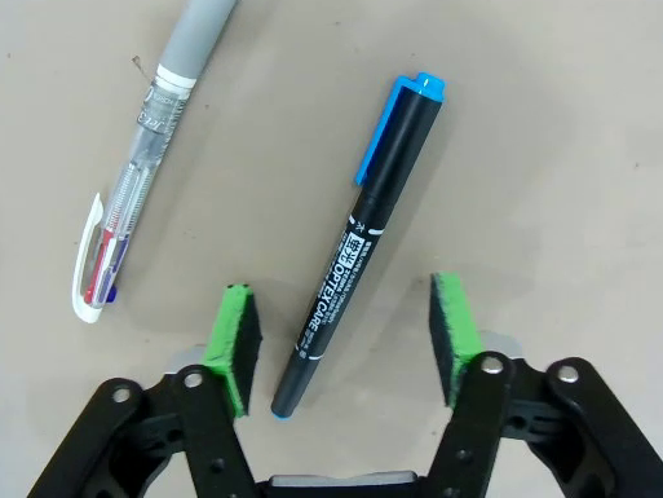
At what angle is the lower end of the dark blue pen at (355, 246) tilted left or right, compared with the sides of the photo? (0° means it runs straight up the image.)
23 deg left
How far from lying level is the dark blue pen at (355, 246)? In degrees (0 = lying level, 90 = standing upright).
0 deg
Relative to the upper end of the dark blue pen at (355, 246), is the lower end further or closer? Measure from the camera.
further
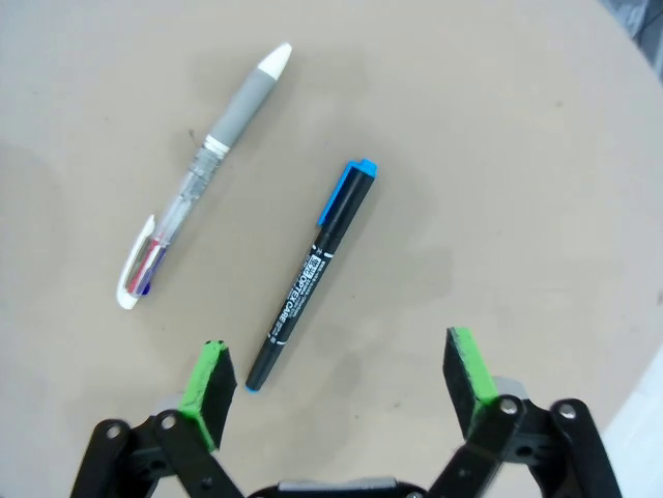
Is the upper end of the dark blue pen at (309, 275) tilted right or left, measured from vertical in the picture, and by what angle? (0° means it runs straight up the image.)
26 deg right
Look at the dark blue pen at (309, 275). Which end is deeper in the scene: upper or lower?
lower
